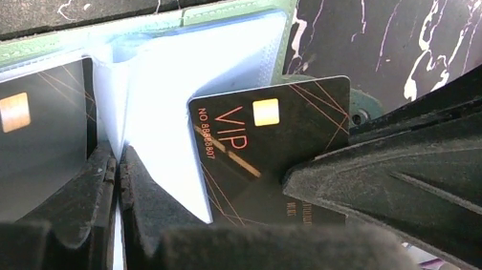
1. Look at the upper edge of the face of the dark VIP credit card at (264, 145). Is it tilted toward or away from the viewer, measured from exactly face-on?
Toward the viewer.
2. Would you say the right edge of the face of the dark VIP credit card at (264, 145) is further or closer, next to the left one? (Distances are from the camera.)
Further.
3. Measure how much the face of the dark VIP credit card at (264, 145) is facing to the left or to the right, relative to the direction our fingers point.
7° to the left.
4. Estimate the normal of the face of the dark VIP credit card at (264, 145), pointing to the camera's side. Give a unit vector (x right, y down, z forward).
x=0.13, y=0.55, z=-0.83
